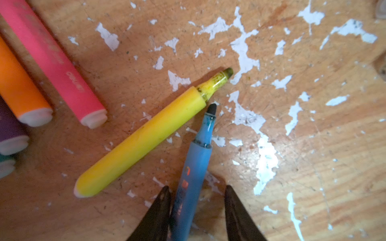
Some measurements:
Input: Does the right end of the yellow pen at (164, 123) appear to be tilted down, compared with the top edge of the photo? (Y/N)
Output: N
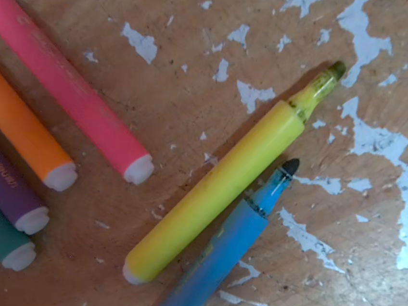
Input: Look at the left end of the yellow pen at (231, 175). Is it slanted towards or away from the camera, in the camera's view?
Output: Away
